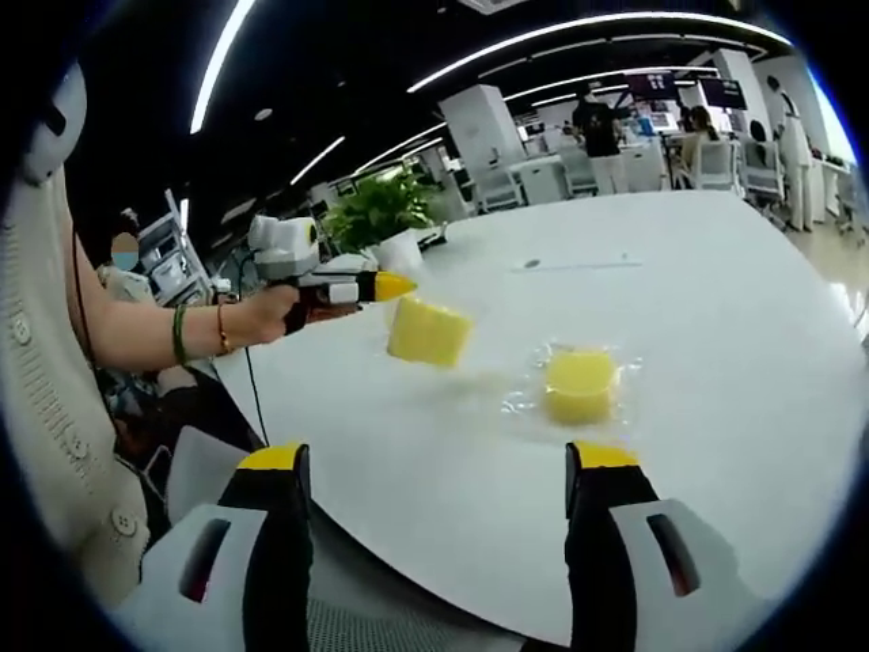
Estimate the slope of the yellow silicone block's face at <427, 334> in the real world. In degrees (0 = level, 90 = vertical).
79°
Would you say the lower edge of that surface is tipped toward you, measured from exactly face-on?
no
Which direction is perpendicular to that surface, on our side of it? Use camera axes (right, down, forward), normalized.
x=0.09, y=0.28, z=-0.96
